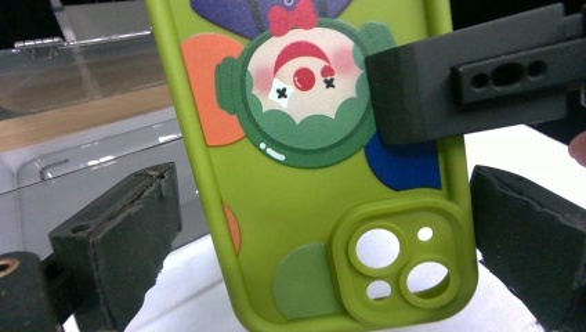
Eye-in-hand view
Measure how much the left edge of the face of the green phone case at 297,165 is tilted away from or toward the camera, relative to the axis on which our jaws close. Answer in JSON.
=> {"direction": "away", "degrees": 1}
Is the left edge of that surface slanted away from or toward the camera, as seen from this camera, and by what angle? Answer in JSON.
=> {"direction": "none", "degrees": 0}
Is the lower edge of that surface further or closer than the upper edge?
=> further
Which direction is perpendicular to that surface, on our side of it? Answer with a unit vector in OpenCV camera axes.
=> [-0.02, 0.15, -0.99]
